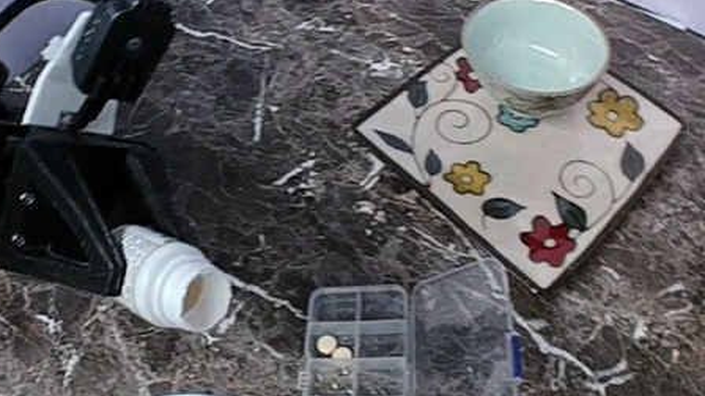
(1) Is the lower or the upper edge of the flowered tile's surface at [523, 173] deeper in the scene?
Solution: upper
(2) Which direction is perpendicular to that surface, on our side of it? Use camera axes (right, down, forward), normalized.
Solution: [-0.10, -0.60, -0.79]
